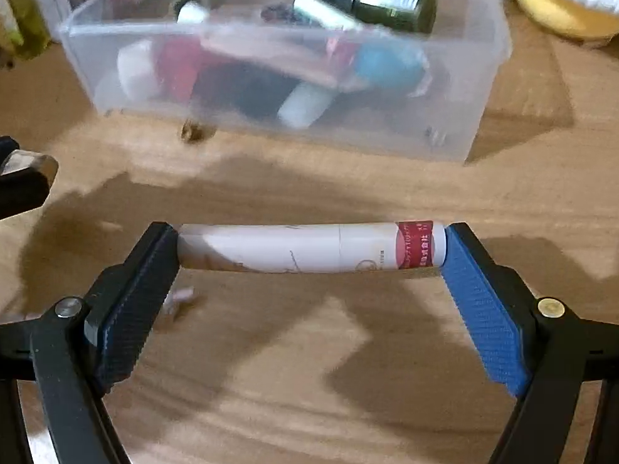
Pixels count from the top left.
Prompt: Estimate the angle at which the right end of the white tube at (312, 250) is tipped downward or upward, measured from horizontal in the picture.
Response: Up by 1 degree.

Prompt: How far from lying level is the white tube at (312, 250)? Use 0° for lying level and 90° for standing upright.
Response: 2 degrees.

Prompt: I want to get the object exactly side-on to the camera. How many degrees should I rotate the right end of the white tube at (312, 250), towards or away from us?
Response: Turn it away from us by 3 degrees.

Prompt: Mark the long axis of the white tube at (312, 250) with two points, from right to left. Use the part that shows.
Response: (445, 242) and (178, 247)

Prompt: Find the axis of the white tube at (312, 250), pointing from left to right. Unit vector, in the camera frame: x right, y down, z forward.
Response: x=1.00, y=-0.02, z=-0.06

